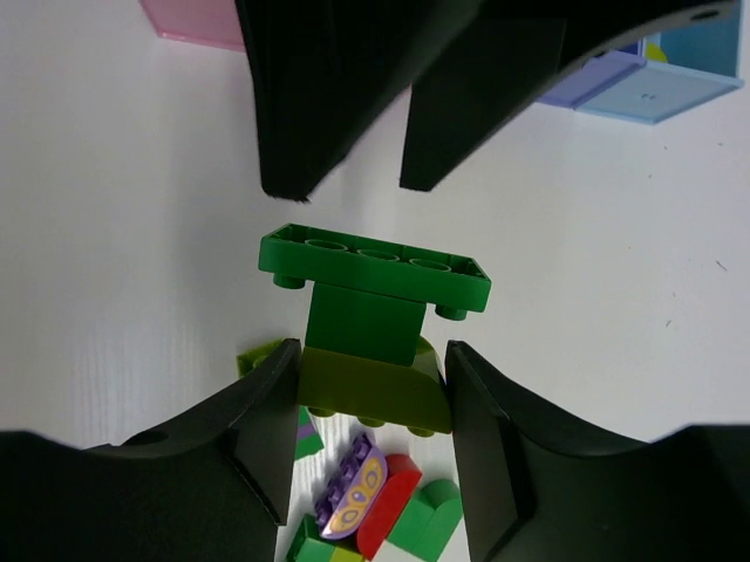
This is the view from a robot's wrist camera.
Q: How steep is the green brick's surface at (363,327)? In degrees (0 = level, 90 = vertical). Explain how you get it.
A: Normal (right, down, forward): [-0.07, 0.25, -0.96]
Up: [0.19, -0.02, -0.98]
Result: 22 degrees.
